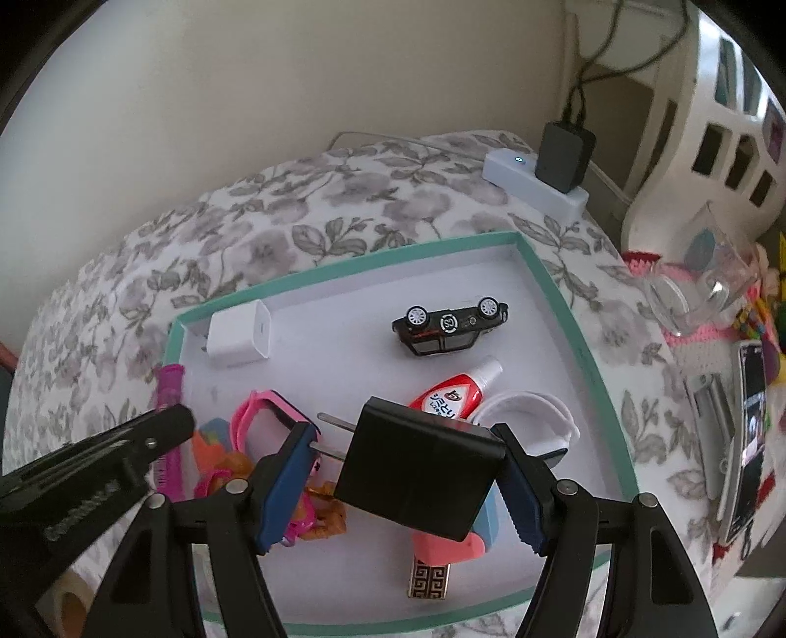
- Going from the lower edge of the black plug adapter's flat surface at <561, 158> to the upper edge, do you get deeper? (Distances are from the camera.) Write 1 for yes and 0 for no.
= 0
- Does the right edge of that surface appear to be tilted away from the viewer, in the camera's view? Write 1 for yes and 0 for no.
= 0
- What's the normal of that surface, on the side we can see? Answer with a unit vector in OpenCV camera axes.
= (-0.72, 0.61, -0.33)
